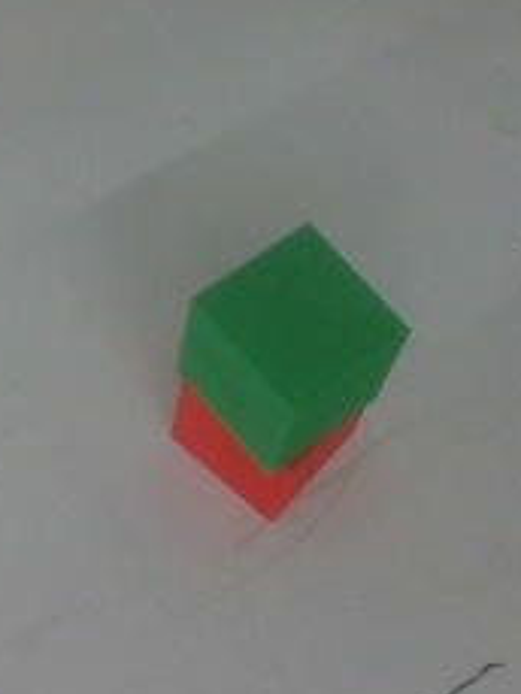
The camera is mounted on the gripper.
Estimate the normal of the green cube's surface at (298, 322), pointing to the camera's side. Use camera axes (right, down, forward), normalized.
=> [0.14, -0.39, -0.91]
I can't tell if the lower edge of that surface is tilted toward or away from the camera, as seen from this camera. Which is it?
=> toward
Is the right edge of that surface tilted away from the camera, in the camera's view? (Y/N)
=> Y
